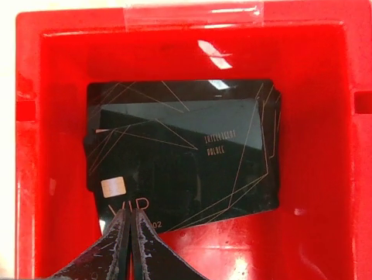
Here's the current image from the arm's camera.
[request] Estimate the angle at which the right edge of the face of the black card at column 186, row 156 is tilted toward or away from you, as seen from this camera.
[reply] away from me by 5 deg
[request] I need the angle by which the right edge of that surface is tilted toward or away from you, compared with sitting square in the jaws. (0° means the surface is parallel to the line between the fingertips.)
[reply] toward me by 4 deg
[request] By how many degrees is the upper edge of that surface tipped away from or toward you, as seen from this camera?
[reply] toward me by 2 deg
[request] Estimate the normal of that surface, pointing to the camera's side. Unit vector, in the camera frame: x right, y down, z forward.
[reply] (0.08, -0.01, -1.00)
